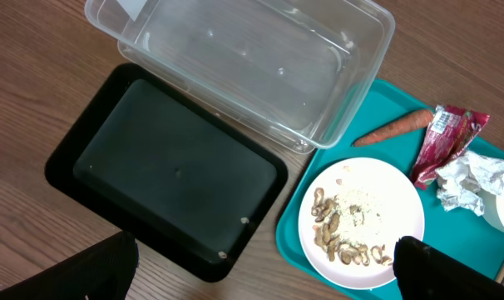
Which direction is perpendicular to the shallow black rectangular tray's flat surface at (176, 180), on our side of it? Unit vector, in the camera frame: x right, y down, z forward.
(0.04, -0.06, -1.00)
